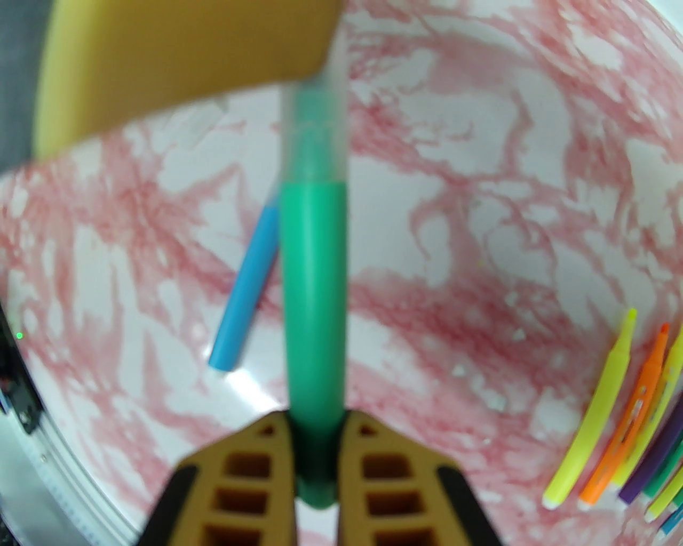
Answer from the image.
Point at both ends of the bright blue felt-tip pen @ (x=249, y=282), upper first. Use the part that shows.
(x=281, y=192) and (x=221, y=371)
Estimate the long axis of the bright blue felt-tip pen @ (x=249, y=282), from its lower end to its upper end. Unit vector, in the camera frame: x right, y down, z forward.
(0.33, -0.94, 0.00)
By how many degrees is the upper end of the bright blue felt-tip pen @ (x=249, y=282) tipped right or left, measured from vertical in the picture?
right by 19°
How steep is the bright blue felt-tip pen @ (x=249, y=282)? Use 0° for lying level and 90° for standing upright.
0°
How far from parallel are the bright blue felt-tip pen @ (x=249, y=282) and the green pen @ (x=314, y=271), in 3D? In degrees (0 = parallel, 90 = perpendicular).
22°
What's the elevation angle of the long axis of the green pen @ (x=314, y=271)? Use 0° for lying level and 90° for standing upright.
15°
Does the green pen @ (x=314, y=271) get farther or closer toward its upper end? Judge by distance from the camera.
closer
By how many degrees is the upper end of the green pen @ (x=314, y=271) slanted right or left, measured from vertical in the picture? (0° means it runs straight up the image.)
0°
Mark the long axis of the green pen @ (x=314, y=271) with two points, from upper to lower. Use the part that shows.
(x=314, y=31) and (x=316, y=508)
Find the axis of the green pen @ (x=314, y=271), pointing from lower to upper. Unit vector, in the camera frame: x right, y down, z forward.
(0.01, -0.98, -0.20)
